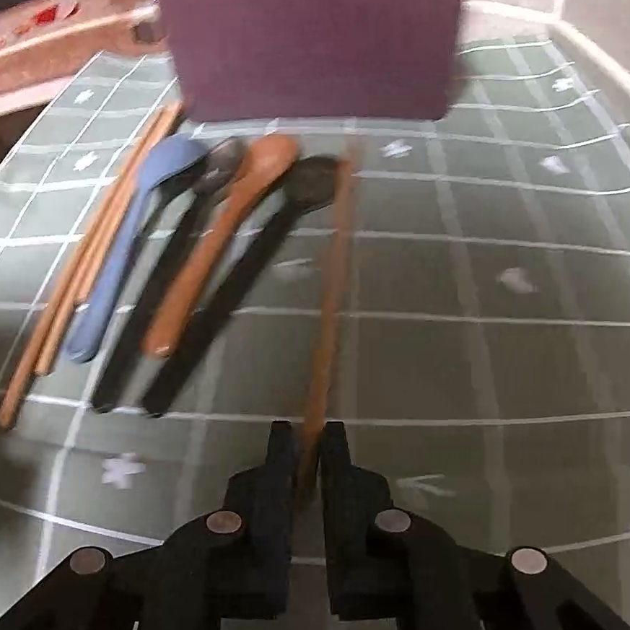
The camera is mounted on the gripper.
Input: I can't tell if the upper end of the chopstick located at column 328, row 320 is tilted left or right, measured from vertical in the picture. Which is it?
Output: Right.
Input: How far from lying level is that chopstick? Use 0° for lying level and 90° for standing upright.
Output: 1°.
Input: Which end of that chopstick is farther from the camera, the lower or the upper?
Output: The upper end.
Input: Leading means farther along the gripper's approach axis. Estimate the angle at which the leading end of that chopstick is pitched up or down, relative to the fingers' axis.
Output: 38° up.
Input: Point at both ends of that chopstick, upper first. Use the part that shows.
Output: column 353, row 137 and column 301, row 502
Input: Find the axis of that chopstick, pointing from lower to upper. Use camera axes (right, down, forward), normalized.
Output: x=0.13, y=-0.78, z=0.61
